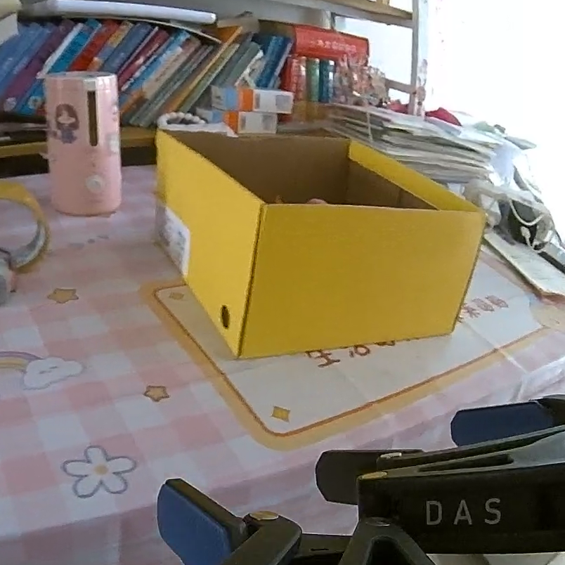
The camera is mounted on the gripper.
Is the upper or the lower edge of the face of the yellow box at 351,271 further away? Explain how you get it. Normal (right, down, forward): x=0.46, y=0.49, z=-0.74
Result: lower
